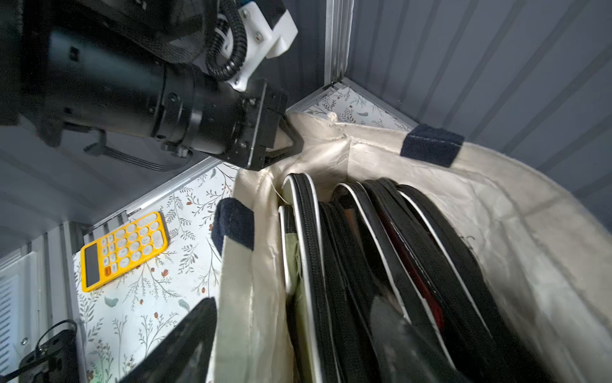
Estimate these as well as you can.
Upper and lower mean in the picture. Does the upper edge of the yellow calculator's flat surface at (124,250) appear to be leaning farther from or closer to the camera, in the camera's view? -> Farther.
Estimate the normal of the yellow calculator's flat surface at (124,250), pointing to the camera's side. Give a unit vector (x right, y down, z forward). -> [-0.02, -0.53, -0.84]
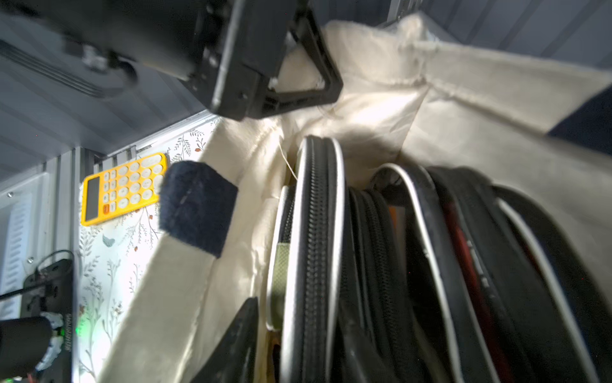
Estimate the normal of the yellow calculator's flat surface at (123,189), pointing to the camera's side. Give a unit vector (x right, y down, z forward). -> [-0.07, -0.36, -0.93]
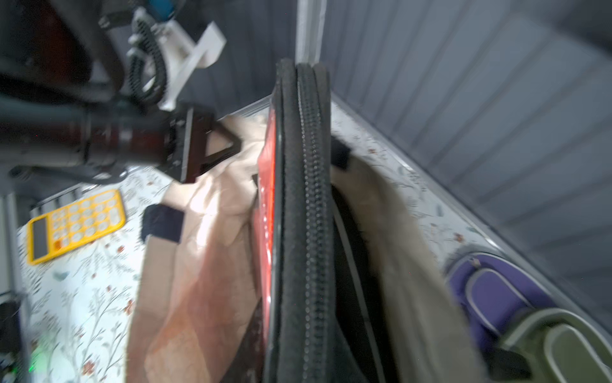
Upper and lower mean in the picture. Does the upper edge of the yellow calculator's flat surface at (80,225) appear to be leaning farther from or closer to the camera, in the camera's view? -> Farther.
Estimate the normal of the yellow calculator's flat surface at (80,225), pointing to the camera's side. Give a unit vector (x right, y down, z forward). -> [0.11, -0.50, -0.86]
